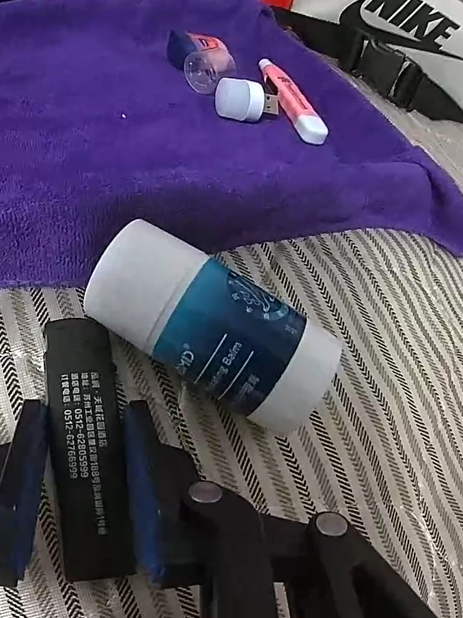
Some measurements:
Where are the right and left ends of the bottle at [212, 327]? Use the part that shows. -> [318, 403] and [103, 254]
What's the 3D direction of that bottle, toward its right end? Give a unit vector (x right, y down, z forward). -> [0.83, 0.56, 0.00]
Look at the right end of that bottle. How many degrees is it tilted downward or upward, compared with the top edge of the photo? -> 35 degrees down
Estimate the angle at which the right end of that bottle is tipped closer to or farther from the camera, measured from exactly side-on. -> 1 degree closer
